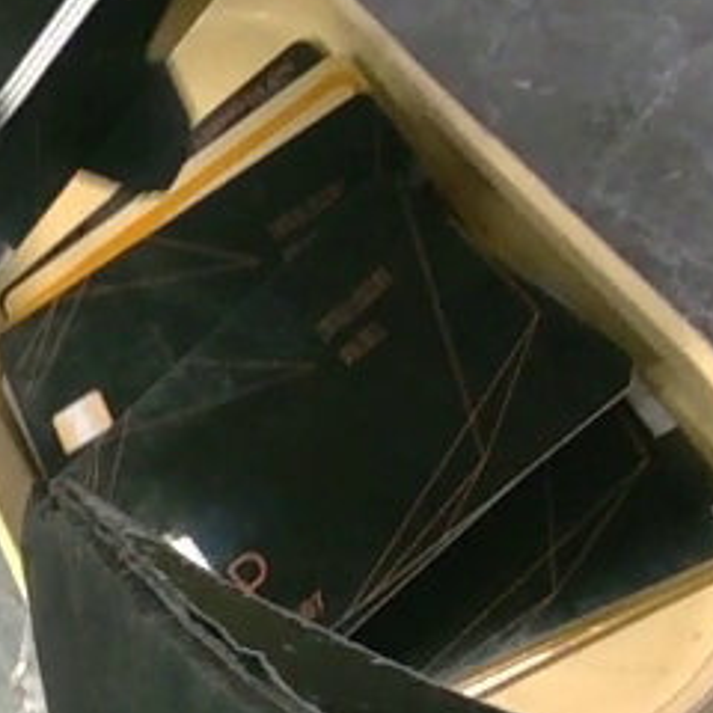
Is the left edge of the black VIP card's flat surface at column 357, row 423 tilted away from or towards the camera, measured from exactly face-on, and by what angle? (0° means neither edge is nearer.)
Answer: Away by 18°
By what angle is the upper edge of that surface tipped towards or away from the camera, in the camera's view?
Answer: Away by 14°
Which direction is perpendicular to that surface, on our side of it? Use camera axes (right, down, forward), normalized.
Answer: (-0.30, -0.27, -0.92)
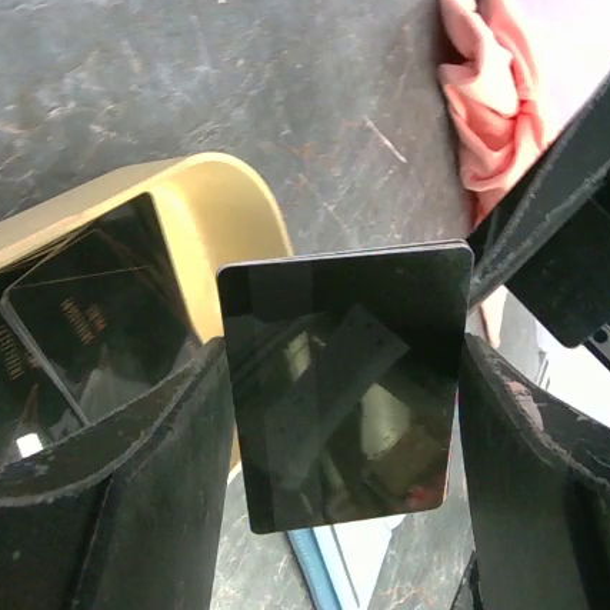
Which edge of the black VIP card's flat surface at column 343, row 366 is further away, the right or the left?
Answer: Right
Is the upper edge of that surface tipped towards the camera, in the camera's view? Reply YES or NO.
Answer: YES
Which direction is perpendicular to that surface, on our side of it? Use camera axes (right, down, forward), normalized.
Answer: (0.07, 0.55, -0.83)
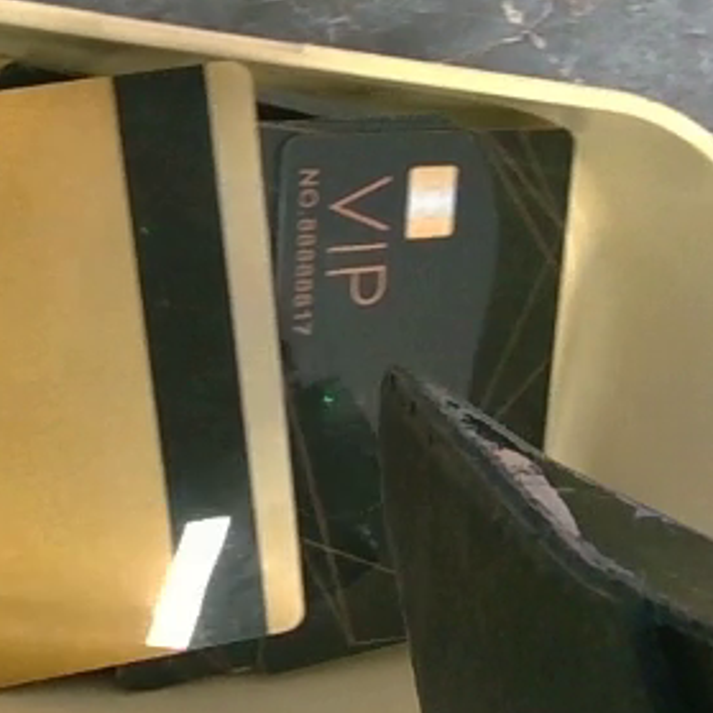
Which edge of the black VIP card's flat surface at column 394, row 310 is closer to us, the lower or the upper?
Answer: Upper
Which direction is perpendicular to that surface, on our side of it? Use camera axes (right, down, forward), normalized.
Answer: (0.58, 0.27, -0.77)
